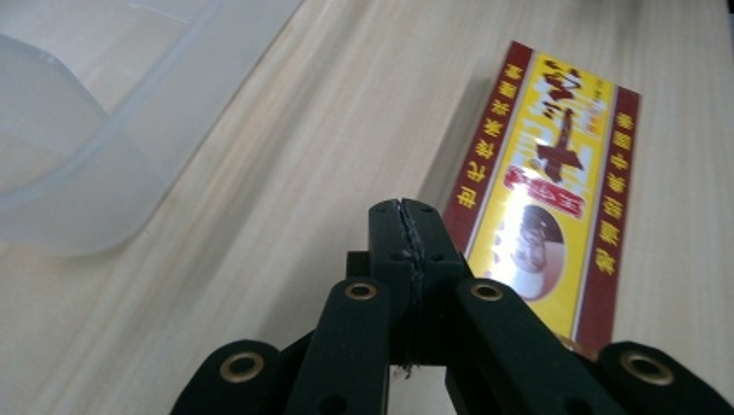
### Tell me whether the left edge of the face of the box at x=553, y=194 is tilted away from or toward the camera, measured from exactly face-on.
Toward

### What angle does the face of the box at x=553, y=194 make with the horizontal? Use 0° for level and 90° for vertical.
1 degree

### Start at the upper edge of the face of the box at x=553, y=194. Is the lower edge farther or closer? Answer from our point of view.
Closer

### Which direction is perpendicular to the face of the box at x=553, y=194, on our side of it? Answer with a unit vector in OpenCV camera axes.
(0.13, -0.42, -0.90)

